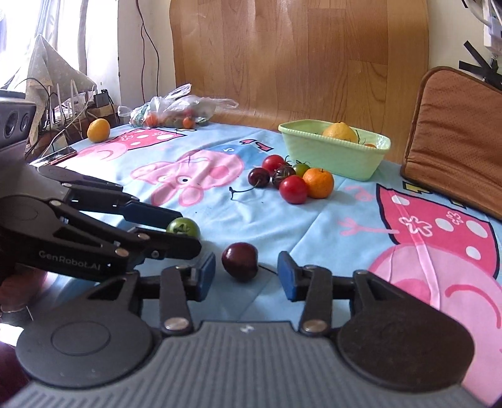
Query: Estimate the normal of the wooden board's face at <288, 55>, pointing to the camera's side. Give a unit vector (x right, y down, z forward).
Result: [-0.60, 0.48, -0.64]
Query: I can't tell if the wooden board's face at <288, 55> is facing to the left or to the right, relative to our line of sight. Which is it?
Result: to the left
